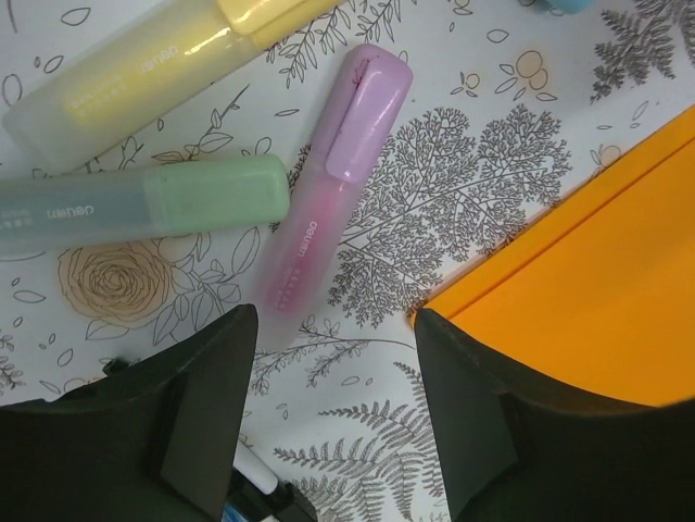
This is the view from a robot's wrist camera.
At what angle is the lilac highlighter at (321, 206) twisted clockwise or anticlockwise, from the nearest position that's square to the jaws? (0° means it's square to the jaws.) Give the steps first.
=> Ends: upper (387, 52); lower (259, 350)
Axis, lower to upper (right, down, forward): (0.41, -0.87, -0.27)
Fingers: (-0.01, -0.76, 0.65)
Result: Clockwise by 27 degrees
